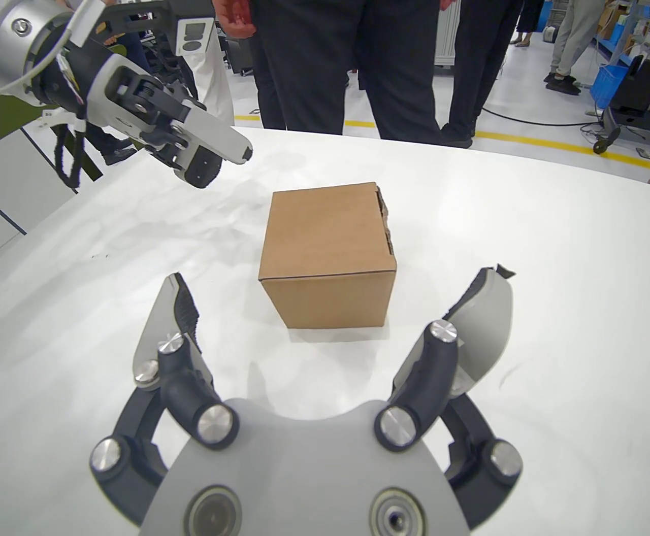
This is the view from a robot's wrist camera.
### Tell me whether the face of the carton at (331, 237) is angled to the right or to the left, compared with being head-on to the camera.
left

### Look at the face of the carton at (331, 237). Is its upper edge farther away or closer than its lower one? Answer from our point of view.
farther away

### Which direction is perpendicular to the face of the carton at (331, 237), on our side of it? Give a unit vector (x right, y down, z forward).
x=-0.15, y=-0.54, z=-0.83

